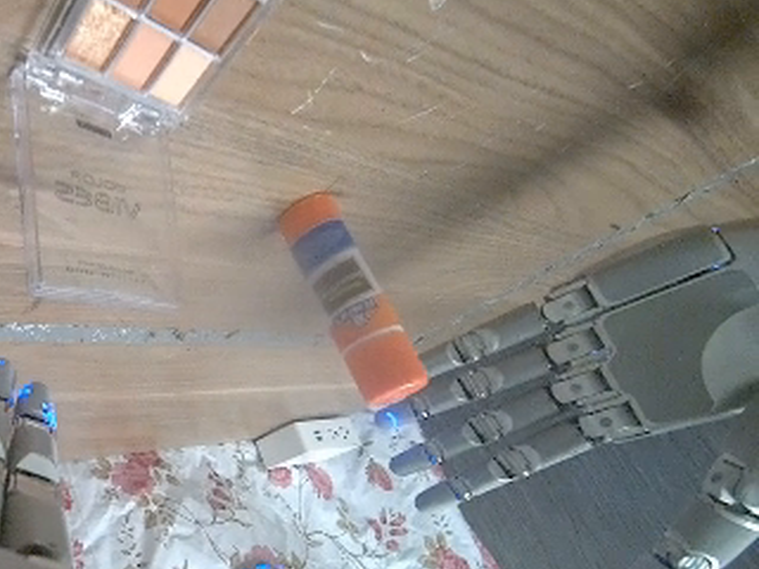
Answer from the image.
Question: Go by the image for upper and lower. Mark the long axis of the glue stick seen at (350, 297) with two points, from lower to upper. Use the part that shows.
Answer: (403, 399) and (299, 200)

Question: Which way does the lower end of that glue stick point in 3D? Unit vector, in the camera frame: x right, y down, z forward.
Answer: [0.45, 0.85, -0.28]

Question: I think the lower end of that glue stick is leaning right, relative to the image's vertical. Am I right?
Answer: Yes

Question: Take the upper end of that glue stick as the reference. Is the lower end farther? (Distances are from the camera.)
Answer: No

